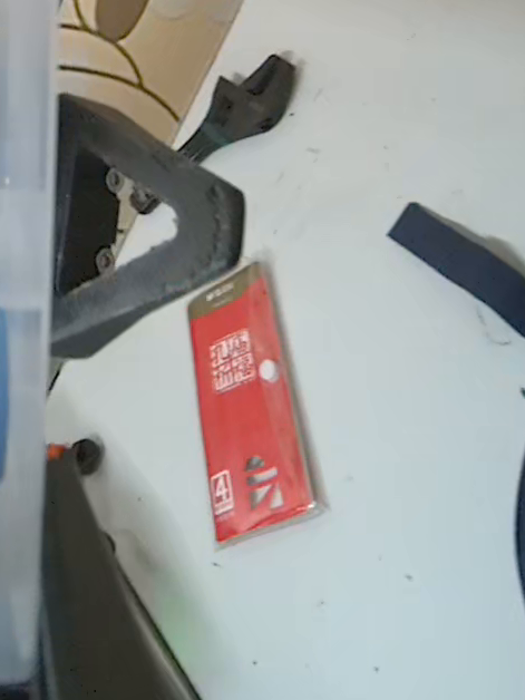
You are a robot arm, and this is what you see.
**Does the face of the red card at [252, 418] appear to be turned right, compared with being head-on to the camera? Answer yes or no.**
No

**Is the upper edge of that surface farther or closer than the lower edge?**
Farther

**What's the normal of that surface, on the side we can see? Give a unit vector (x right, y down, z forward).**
(-0.65, -0.30, -0.70)

